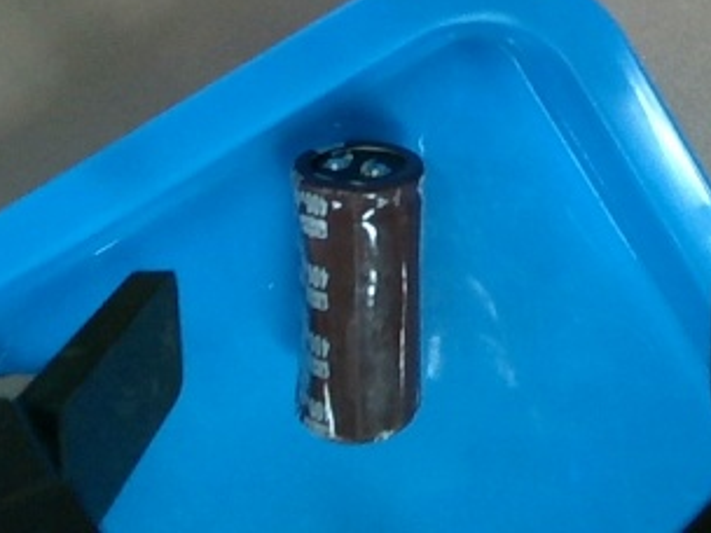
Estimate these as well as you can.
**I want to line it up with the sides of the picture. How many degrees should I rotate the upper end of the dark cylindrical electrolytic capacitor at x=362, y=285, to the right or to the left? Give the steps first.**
Ends: upper x=358, y=143; lower x=367, y=441
Result: Turn it right by 2 deg

